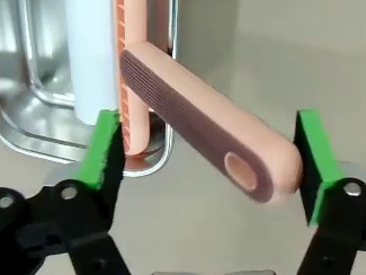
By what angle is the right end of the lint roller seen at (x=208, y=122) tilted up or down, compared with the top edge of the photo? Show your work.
Ends: right (x=295, y=191); left (x=124, y=49)
Result: 40 deg down
